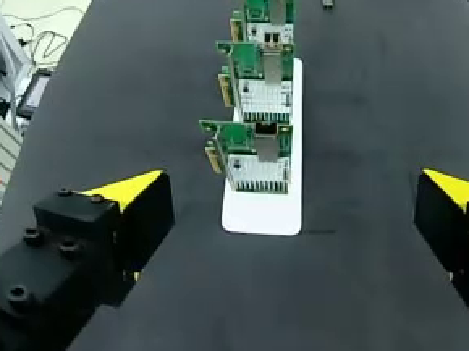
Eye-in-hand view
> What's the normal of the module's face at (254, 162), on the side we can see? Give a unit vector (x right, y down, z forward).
(-0.13, 0.91, -0.40)
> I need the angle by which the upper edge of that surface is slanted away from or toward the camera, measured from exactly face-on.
Toward by 63 degrees.
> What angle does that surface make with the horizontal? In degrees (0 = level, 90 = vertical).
87 degrees.
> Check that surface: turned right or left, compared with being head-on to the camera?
Left.
